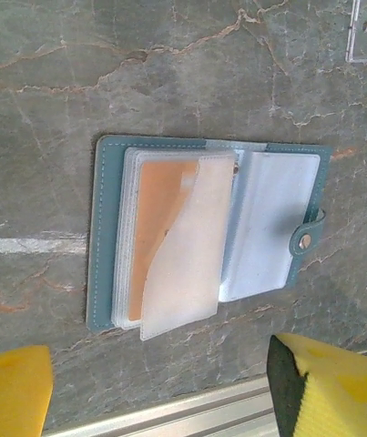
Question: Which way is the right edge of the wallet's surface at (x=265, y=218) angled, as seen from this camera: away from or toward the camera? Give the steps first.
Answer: Normal (right, down, forward): (0.58, 0.35, -0.74)
Result: Away.

